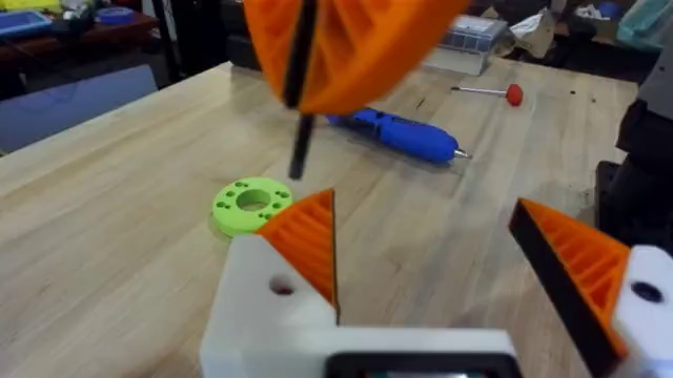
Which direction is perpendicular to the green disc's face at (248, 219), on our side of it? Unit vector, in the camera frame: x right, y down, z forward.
[0.01, -0.78, -0.63]

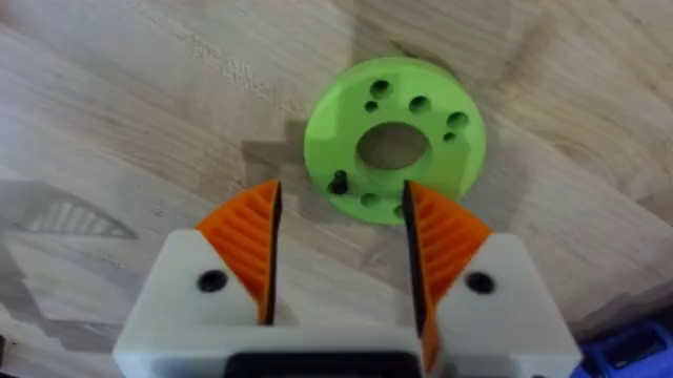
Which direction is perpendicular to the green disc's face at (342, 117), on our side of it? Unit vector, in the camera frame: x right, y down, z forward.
[-0.08, 0.55, -0.83]

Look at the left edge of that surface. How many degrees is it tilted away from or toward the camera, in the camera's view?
Away by 4 deg

